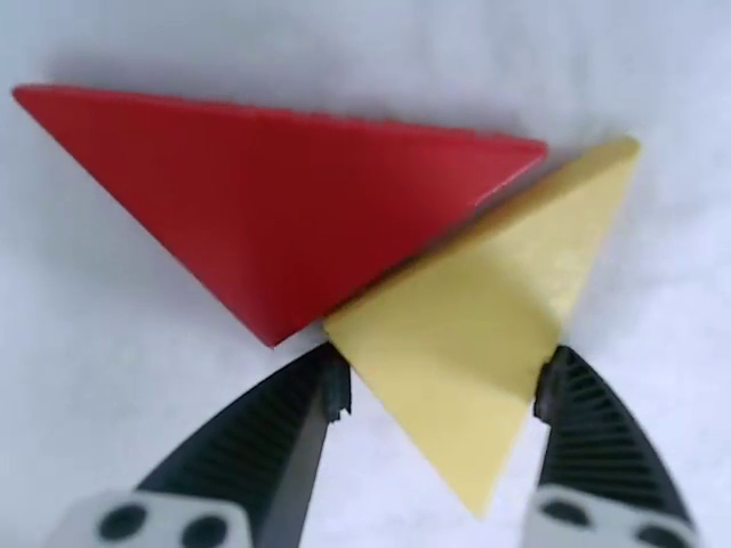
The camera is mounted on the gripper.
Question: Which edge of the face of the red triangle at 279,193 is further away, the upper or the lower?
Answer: the lower edge

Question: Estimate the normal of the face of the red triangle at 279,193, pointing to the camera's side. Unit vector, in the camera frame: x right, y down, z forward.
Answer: [-0.03, 0.44, -0.90]

